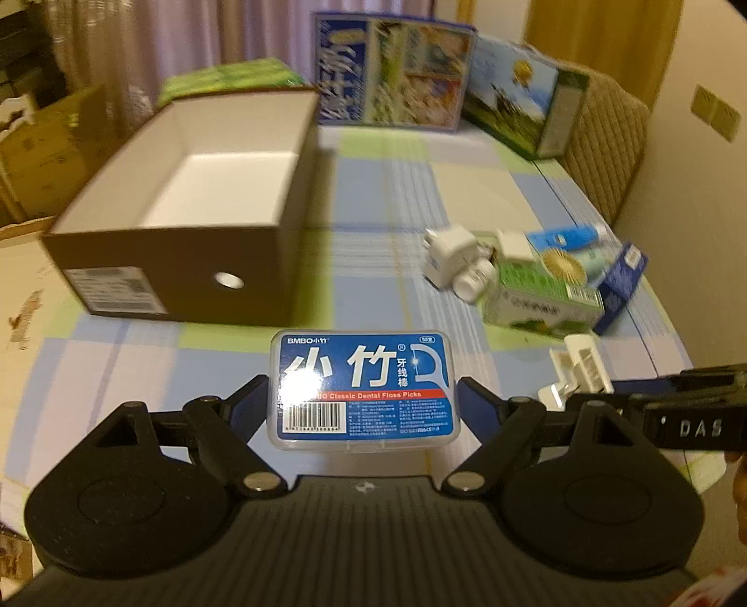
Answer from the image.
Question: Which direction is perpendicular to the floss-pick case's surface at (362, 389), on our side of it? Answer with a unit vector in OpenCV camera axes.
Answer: x=0.09, y=-0.46, z=-0.89

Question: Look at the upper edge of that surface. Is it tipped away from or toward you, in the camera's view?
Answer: away

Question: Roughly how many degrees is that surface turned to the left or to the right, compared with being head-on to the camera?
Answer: right by 4 degrees

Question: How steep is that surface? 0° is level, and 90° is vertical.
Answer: 11 degrees

